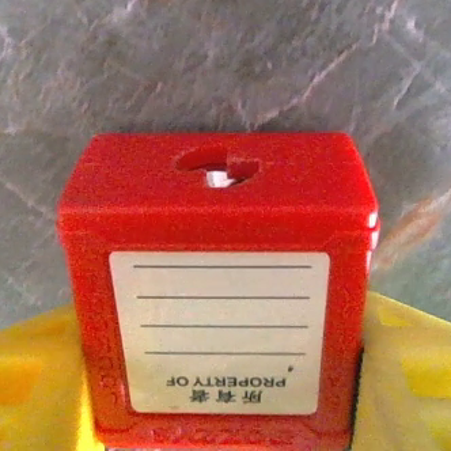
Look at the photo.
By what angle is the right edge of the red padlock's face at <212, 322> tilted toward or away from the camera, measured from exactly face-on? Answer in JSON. {"direction": "toward", "degrees": 4}
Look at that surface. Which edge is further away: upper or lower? Lower
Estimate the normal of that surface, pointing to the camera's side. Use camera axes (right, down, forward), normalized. (-0.04, 0.53, -0.85)
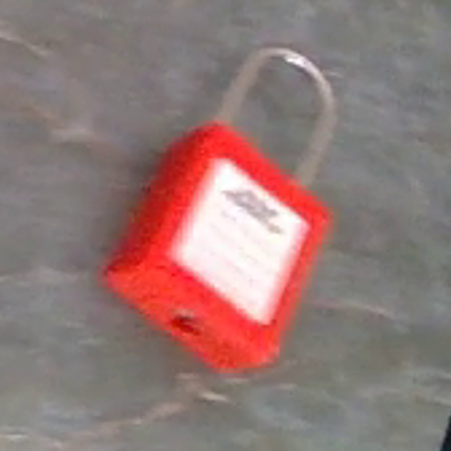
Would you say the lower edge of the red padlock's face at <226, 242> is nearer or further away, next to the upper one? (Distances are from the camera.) Nearer
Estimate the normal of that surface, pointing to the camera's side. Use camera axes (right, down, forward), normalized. (0.59, -0.23, -0.77)
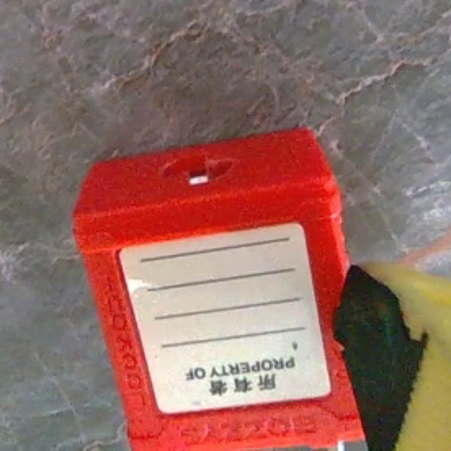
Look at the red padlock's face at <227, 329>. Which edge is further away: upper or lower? Lower
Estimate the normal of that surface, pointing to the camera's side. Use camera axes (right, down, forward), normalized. (0.03, 0.48, -0.88)
